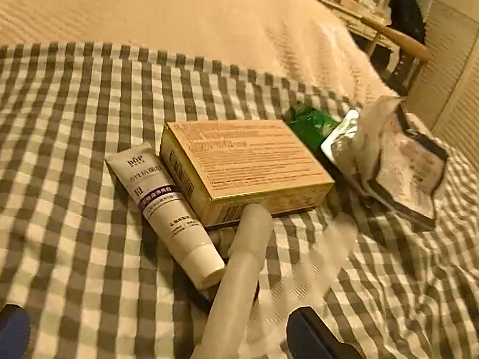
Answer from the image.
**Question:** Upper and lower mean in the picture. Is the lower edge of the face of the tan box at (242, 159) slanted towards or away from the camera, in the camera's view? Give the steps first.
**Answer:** Normal (right, down, forward): (0.33, -0.70, -0.64)
Result: Towards

